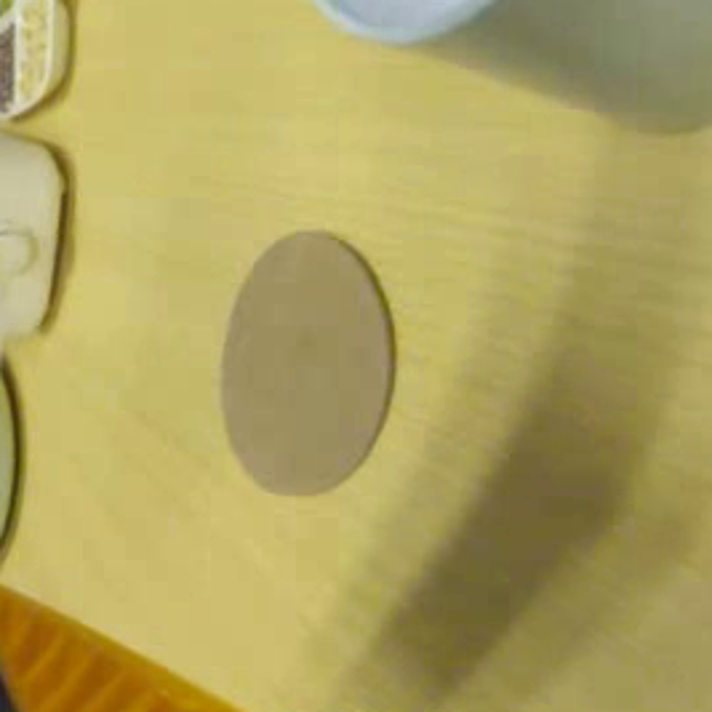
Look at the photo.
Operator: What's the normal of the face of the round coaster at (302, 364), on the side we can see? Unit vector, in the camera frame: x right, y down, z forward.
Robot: (-0.78, -0.05, -0.63)
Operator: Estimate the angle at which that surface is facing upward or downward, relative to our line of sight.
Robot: up by 6°
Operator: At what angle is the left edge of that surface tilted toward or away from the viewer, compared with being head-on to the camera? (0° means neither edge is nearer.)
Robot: away by 55°
